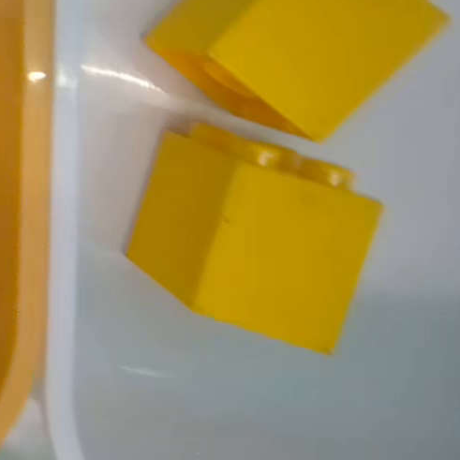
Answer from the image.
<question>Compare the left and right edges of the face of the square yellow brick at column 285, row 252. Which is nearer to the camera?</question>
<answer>the left edge</answer>
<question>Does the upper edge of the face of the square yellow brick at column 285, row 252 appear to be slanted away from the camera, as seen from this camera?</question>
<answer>no</answer>
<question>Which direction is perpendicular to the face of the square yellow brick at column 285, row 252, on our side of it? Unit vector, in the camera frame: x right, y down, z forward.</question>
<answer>[0.52, 0.29, -0.80]</answer>
